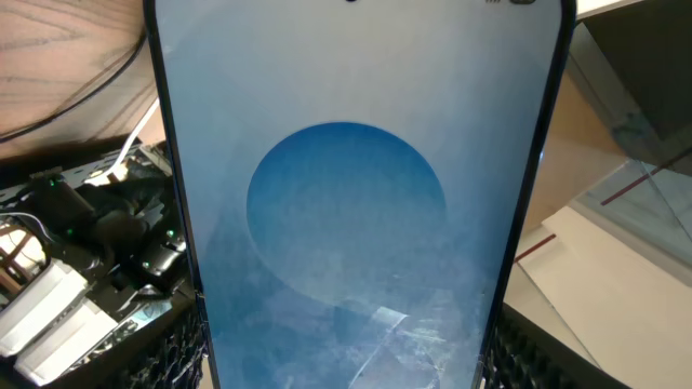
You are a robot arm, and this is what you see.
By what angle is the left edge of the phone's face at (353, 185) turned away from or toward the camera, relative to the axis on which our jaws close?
away from the camera by 2 deg
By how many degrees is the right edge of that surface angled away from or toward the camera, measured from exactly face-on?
toward the camera by 2 deg
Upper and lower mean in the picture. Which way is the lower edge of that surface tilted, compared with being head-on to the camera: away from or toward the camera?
away from the camera
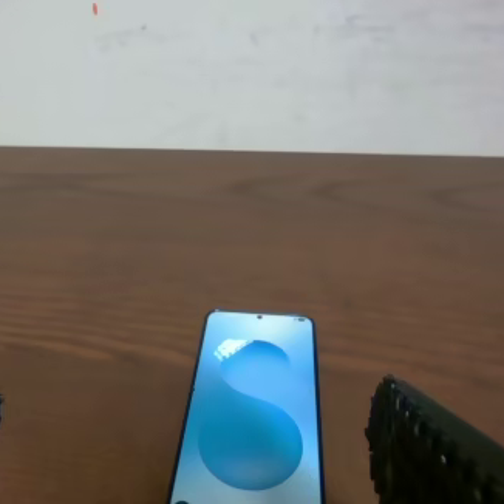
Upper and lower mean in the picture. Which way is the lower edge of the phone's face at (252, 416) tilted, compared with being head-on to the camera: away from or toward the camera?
toward the camera
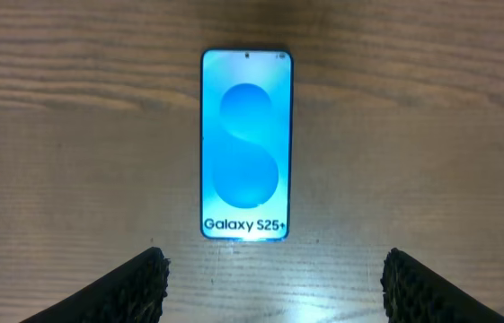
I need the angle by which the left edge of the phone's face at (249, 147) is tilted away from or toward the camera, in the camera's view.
away from the camera by 4 deg
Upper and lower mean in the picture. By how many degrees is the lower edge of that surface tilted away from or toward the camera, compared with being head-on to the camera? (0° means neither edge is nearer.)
away from the camera by 2 deg
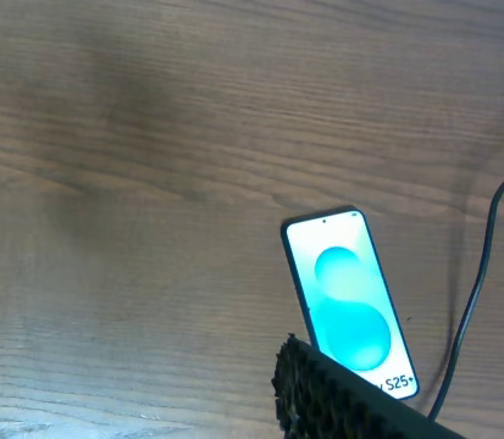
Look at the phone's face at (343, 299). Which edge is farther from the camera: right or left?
the right edge
